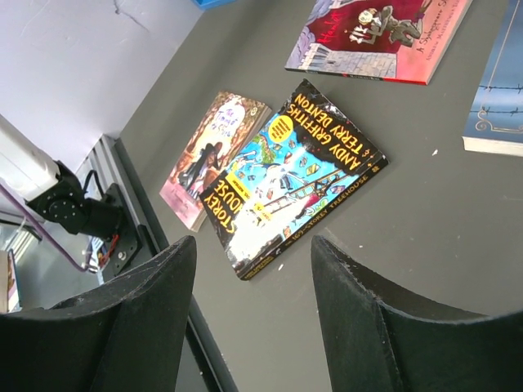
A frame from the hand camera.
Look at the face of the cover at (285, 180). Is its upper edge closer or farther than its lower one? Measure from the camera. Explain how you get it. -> Normal (right, down, forward): x=-0.56, y=-0.23, z=-0.80
Result: farther
